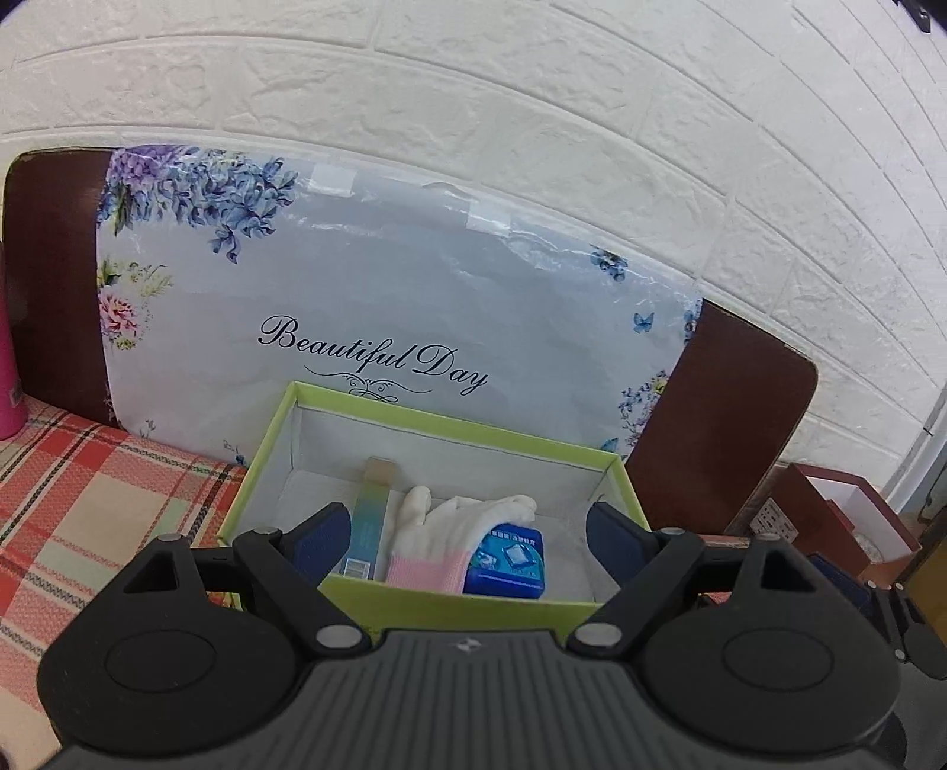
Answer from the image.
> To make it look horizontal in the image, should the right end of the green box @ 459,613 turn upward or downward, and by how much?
Turn it 4° up
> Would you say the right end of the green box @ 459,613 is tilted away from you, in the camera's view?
Yes
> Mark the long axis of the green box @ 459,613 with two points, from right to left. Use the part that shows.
599,615 and 320,597
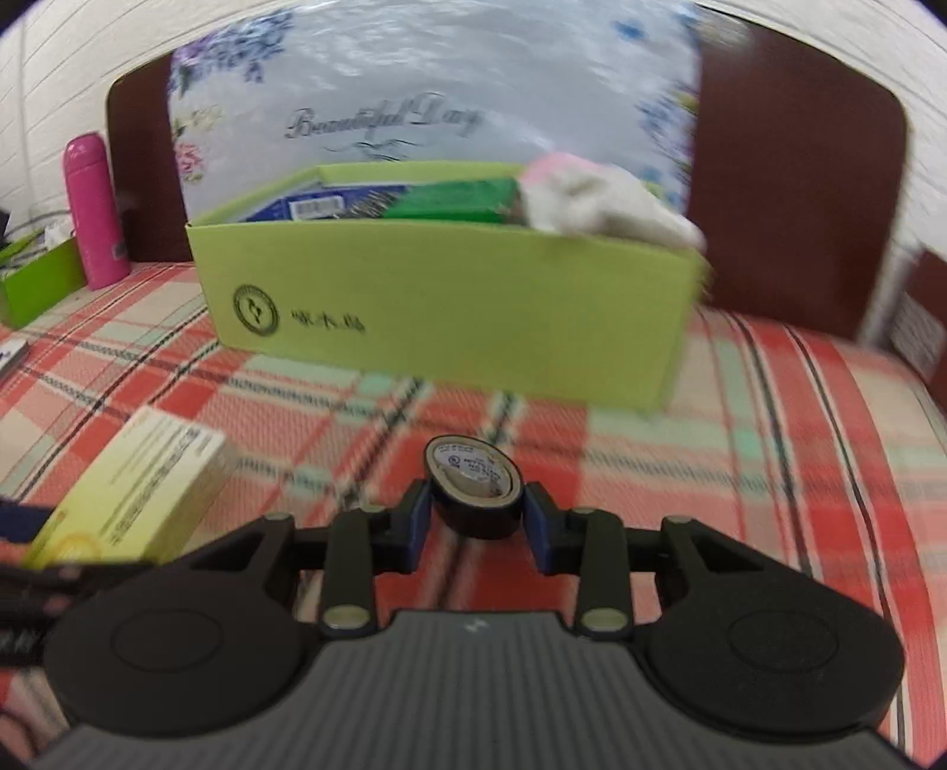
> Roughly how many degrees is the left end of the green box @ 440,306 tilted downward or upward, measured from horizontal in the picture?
6° up
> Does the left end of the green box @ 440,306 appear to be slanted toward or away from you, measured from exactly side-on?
Away
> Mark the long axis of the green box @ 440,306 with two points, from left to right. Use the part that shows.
181,287 and 699,344
